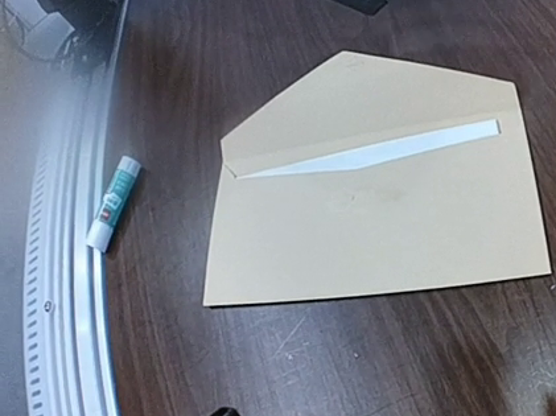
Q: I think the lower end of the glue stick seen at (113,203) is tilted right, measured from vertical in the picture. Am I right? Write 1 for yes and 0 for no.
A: 0
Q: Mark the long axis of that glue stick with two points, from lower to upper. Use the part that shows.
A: (95,248) and (133,159)
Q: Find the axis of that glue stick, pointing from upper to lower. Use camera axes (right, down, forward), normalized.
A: x=-0.34, y=0.90, z=-0.26
